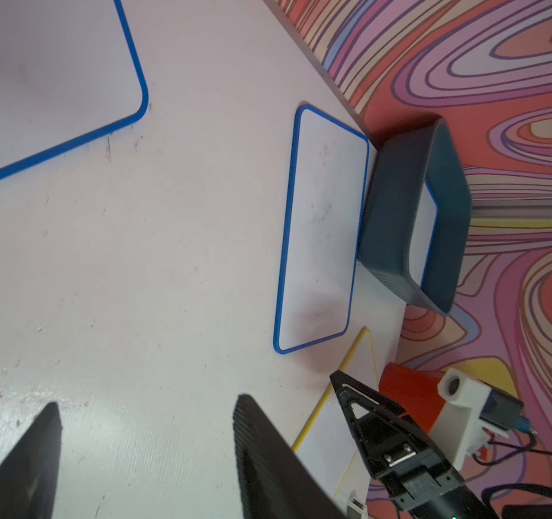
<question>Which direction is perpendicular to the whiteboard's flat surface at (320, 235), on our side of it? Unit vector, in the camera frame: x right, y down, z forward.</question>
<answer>[0.84, 0.11, -0.52]</answer>
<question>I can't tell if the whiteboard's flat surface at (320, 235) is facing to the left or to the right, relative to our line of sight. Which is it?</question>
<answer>Right.</answer>
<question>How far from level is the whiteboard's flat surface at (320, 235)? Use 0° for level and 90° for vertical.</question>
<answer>0°.</answer>
